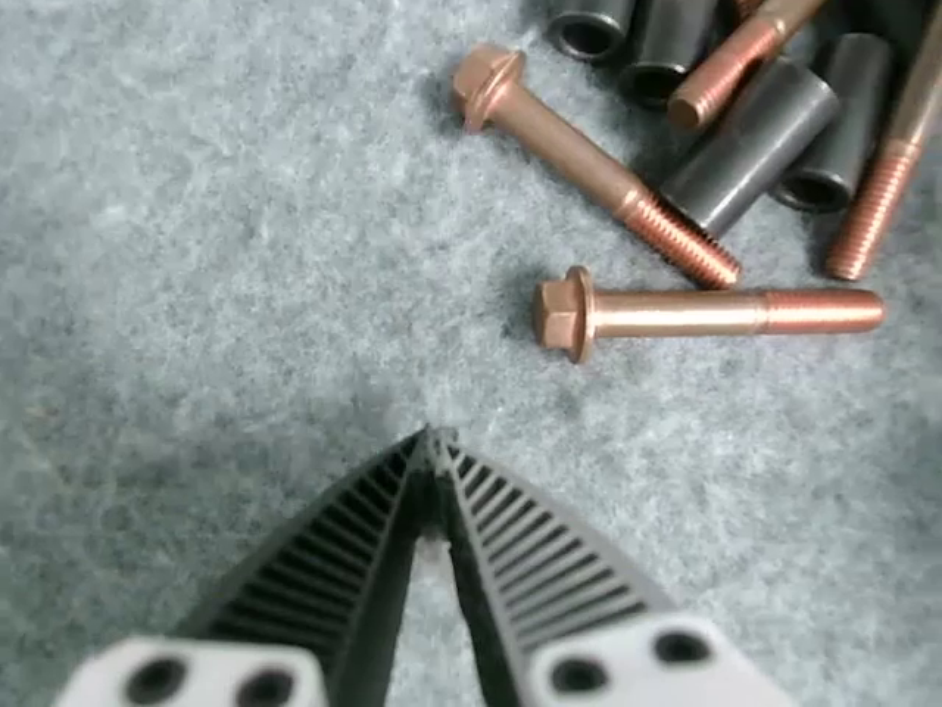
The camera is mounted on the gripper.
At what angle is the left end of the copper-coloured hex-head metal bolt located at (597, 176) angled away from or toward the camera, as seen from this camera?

2 deg away

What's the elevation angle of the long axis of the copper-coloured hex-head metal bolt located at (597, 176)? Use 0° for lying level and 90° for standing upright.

4 deg

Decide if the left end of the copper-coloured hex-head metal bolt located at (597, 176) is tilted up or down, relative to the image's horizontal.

Up

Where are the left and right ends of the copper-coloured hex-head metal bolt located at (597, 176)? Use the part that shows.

(460, 64) and (733, 285)

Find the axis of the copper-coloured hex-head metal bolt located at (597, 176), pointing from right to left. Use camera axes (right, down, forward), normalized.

[-0.78, -0.63, 0.01]

